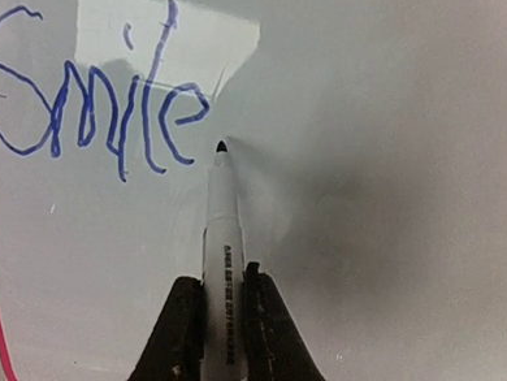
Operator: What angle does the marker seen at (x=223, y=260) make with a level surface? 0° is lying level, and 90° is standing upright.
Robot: 23 degrees
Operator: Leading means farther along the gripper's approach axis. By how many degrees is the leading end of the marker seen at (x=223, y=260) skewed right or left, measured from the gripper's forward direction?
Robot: 0 degrees
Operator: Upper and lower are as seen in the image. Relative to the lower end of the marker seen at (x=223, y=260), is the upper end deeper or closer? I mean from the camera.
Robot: deeper
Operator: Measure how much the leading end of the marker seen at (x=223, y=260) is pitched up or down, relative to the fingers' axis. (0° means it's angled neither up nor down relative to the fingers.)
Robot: 7 degrees down
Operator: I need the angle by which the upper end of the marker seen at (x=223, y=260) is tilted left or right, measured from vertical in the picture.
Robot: 1 degree left
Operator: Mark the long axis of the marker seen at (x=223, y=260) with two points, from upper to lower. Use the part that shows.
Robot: (x=221, y=141) and (x=225, y=380)
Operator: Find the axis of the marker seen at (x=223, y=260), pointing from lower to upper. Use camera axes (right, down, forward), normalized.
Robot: x=-0.07, y=-0.58, z=0.81
